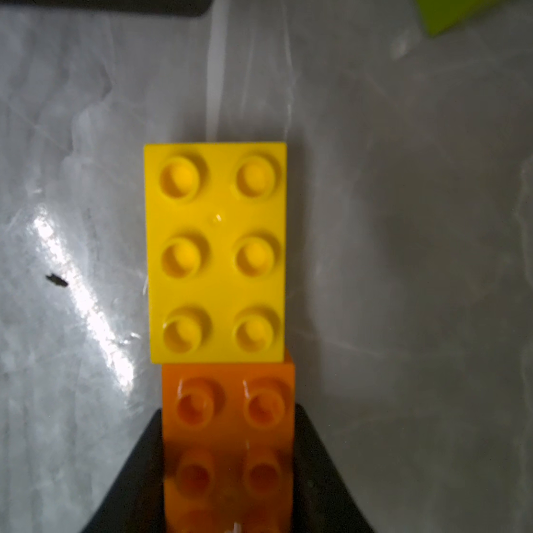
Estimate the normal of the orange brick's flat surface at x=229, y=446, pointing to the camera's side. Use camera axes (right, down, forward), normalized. [0.15, 0.09, -0.98]
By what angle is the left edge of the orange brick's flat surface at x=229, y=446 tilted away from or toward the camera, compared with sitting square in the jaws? 0°
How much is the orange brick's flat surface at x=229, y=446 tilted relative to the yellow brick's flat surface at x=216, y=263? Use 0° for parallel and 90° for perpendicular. 4°
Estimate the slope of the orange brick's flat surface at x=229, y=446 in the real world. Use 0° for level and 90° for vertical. 5°
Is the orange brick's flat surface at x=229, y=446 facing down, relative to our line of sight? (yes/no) Yes
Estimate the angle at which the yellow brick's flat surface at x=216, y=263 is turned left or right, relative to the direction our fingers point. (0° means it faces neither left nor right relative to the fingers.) 1° right
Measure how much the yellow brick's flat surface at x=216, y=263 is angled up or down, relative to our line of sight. 9° down
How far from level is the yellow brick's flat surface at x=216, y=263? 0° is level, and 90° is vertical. 1°
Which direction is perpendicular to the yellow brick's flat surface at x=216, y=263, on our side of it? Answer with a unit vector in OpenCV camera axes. [0.16, 0.16, -0.97]
